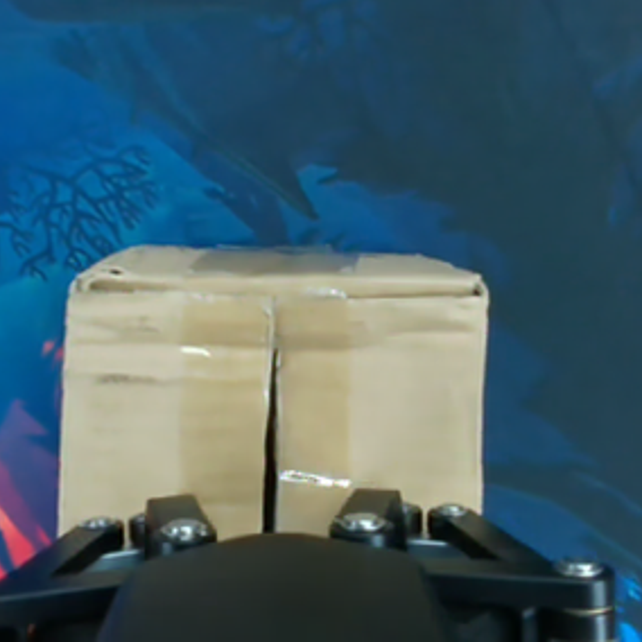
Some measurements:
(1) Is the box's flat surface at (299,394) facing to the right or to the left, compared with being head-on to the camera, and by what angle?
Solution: 1 deg right
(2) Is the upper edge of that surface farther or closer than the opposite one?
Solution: Closer
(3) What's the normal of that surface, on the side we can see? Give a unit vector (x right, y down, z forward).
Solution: (0.03, 0.12, -0.99)
